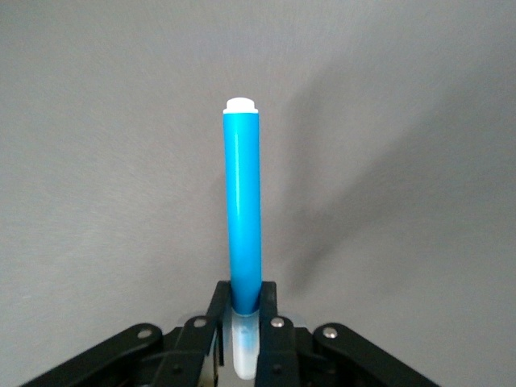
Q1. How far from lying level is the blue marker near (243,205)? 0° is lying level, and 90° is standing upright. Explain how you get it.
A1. Ends: upper (239,97); lower (247,314)
Axis, lower to upper (right, down, forward): (-0.02, -0.97, -0.22)
Up: (-0.01, 0.17, -0.99)
Result: 3 degrees.

